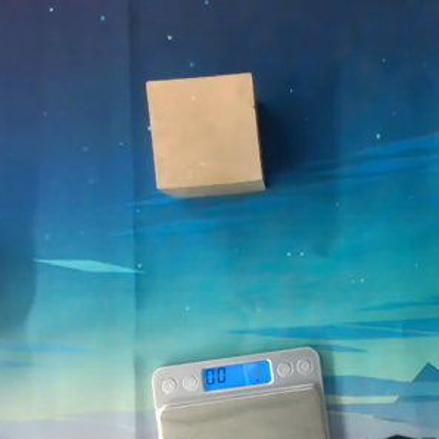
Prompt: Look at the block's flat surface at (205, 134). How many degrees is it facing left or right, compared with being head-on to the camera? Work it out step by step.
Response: Normal (right, down, forward): [-0.07, -0.01, -1.00]
Result: left by 5°

